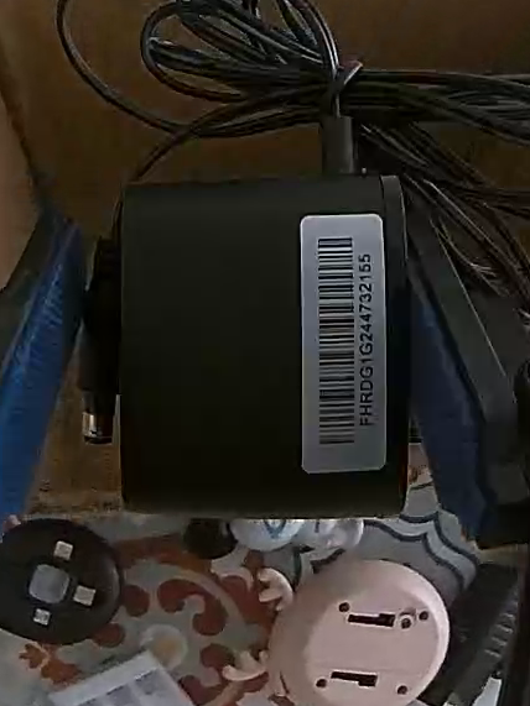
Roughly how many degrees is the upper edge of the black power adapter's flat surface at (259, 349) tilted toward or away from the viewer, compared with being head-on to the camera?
2 deg toward the viewer
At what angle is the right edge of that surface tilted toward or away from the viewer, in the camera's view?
2 deg toward the viewer
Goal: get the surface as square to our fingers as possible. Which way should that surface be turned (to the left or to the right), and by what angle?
Turn it 6 deg to the right
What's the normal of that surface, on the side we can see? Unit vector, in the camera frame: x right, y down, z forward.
[-0.02, 0.03, -1.00]
